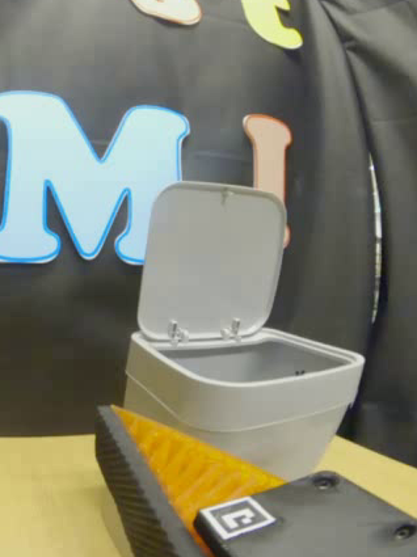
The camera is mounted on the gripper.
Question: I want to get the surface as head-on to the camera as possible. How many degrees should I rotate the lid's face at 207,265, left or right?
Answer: turn it 34° left

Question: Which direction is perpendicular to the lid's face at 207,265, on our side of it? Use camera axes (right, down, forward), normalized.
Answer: [0.55, 0.12, -0.83]

